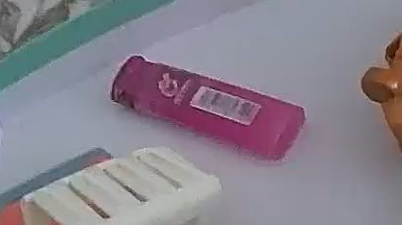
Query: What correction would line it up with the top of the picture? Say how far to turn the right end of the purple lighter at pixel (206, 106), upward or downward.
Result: Turn it 18° up
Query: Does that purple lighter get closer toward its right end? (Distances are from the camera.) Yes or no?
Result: Yes
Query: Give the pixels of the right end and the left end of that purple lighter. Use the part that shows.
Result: (297, 137) and (115, 77)
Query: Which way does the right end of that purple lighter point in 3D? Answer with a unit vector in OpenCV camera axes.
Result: x=0.76, y=0.27, z=-0.60
